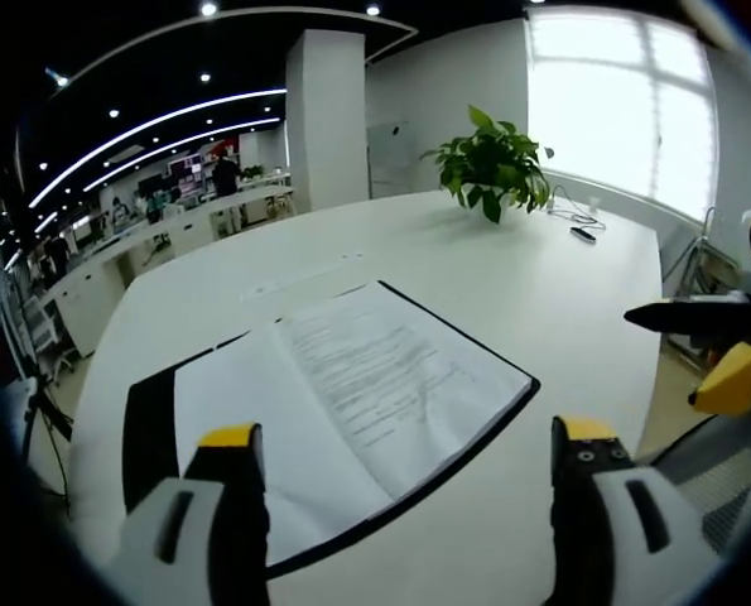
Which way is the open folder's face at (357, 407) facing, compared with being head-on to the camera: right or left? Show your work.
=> Normal (right, down, forward): x=-0.11, y=-0.83, z=-0.54
Result: left
